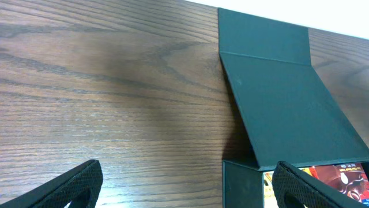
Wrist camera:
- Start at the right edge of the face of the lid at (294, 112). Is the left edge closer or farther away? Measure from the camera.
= Closer.
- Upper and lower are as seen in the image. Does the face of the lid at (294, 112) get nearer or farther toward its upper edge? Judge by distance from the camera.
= Farther.
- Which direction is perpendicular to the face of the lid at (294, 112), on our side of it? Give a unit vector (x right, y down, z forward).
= [0.28, -0.58, -0.76]
